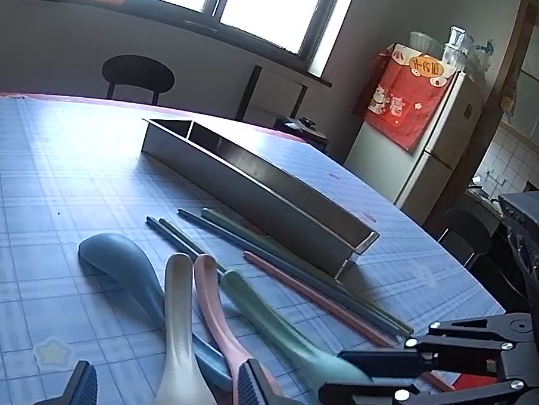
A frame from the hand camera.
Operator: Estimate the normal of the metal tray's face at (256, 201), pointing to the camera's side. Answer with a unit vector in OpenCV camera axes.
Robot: (-0.51, 0.24, -0.82)
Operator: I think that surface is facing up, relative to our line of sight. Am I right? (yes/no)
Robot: No.
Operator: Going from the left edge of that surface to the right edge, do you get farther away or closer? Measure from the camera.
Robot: Closer.
